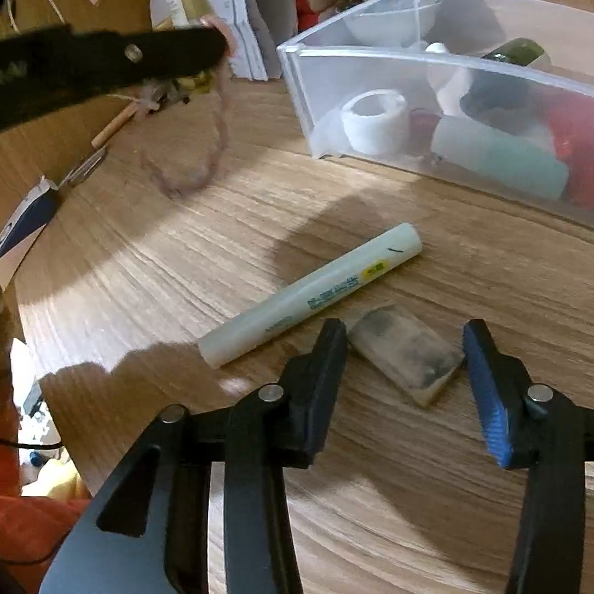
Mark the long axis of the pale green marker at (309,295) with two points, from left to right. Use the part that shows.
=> (202,357) and (417,232)
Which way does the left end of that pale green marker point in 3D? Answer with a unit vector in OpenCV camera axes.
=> (-0.86, 0.50, 0.08)
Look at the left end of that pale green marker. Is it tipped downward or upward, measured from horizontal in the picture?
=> down
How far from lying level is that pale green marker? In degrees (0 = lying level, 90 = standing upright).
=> 0 deg
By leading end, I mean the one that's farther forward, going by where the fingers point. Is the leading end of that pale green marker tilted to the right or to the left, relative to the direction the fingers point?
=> right
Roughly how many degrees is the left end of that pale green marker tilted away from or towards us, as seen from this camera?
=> away by 3 deg
